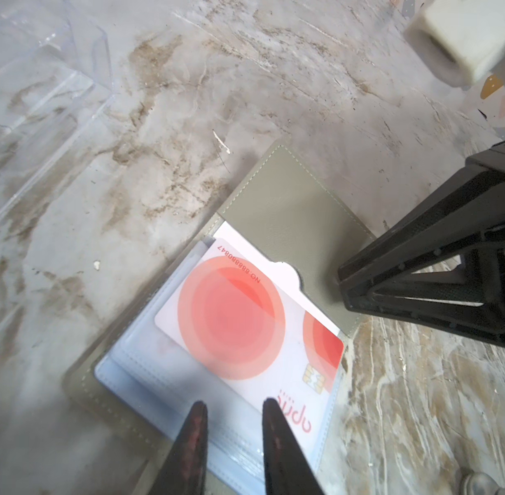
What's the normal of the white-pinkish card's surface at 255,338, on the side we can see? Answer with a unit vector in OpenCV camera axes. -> (0.43, -0.37, -0.82)
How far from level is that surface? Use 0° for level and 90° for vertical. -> 3°.
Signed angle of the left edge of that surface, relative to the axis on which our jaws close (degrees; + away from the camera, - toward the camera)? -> -22
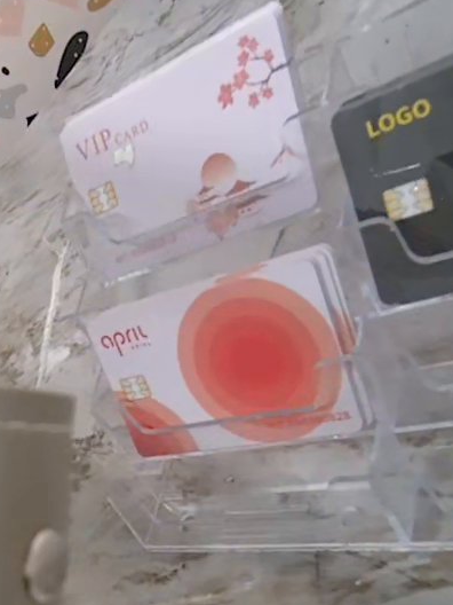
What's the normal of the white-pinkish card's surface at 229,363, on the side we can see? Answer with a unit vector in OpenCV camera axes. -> (-0.39, 0.39, -0.84)
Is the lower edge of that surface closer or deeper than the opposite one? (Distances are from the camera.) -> Deeper.
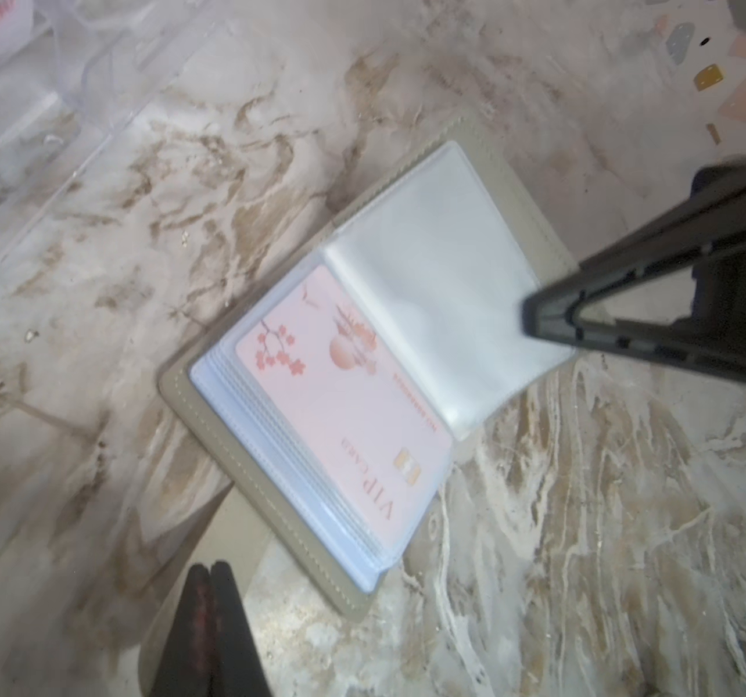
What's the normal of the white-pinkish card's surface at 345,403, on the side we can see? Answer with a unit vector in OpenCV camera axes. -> (0.70, -0.24, -0.67)
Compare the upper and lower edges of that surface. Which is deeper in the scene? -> Upper.
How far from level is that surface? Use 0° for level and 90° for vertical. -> 2°.
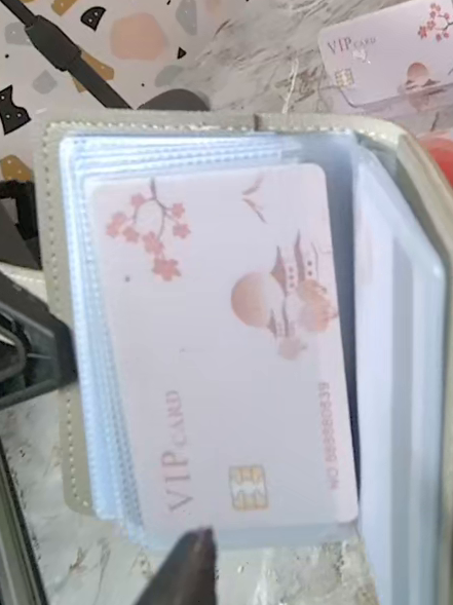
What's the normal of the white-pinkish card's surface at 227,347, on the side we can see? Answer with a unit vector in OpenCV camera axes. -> (-0.23, 0.38, -0.89)
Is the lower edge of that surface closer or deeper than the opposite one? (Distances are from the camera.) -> Deeper.
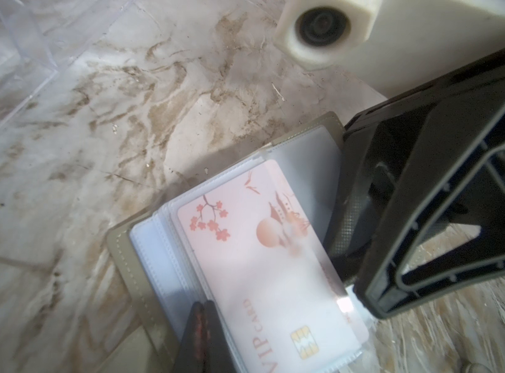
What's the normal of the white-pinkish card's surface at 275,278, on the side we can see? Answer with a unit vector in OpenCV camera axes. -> (0.21, -0.19, -0.96)
